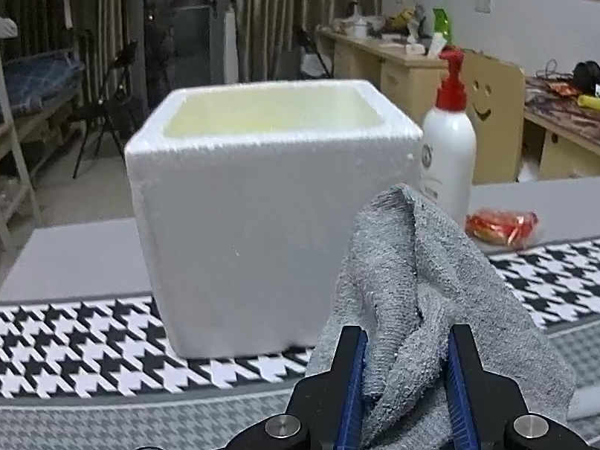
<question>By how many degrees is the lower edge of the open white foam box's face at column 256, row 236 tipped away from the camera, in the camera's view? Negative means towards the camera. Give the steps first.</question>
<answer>Normal (right, down, forward): x=0.10, y=0.49, z=-0.86
Result: 31</answer>
